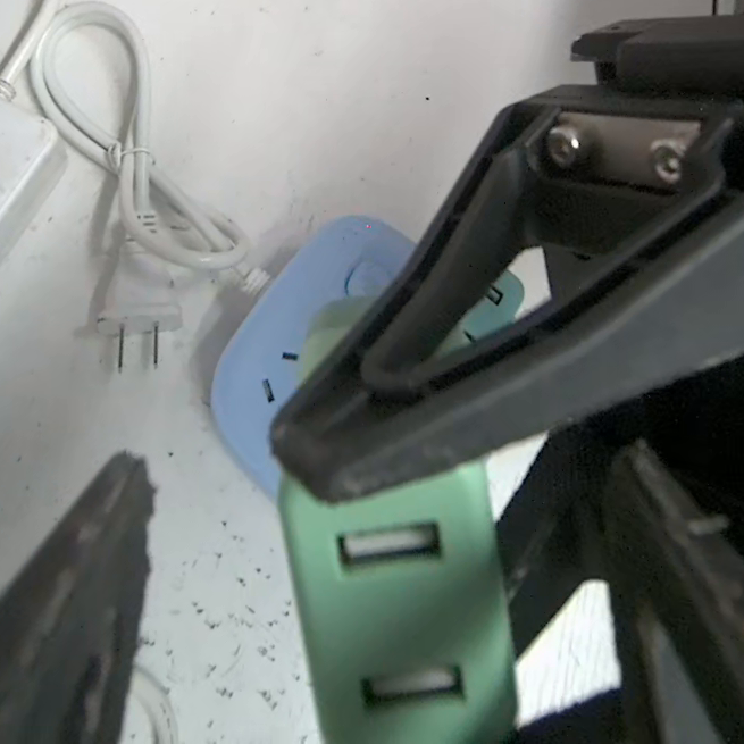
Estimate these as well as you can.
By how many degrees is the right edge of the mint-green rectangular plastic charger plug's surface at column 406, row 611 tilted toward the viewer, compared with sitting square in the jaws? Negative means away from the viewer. -2
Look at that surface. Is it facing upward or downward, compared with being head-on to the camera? Down
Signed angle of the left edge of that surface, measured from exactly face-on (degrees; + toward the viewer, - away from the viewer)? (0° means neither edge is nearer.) 6
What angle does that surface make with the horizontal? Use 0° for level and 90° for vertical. 43 degrees
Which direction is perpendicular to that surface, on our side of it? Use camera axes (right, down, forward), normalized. x=0.04, y=0.50, z=-0.87
